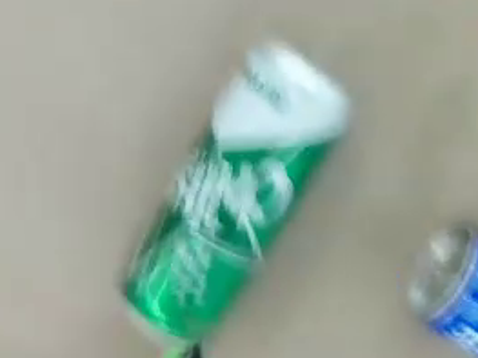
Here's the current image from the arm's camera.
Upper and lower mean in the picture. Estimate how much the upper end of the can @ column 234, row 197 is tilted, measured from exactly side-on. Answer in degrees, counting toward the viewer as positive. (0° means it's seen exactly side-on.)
15
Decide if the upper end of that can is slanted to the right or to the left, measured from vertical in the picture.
To the right.
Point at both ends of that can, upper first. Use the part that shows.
column 314, row 62 and column 156, row 333
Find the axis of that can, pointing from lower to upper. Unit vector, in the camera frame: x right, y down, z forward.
x=0.49, y=-0.84, z=-0.21
